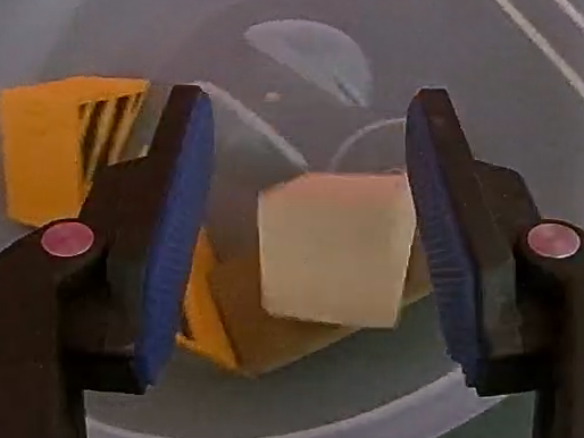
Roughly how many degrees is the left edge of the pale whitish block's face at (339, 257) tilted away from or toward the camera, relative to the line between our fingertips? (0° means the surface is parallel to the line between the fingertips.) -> away by 15 degrees
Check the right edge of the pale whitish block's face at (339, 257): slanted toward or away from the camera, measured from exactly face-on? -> toward
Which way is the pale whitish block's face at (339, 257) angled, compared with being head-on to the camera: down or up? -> down
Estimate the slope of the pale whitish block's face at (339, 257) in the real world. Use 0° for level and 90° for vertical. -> 46 degrees
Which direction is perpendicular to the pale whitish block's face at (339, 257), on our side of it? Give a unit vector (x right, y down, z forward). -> x=-0.26, y=0.37, z=-0.89
